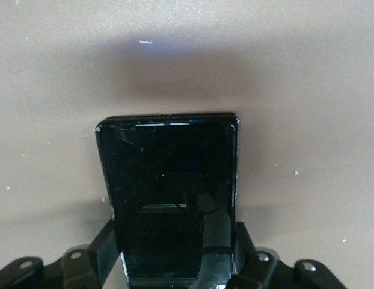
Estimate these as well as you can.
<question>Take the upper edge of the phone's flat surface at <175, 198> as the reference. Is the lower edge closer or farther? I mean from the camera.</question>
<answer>Farther</answer>
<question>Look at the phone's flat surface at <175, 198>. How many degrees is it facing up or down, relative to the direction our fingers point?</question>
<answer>Down by 12°</answer>
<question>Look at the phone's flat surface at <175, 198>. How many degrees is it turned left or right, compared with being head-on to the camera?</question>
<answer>Left by 6°</answer>
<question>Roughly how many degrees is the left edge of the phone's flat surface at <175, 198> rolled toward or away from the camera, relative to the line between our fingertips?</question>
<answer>Away by 2°</answer>
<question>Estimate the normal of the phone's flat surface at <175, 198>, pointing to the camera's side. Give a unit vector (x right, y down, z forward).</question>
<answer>(-0.04, 0.32, -0.95)</answer>
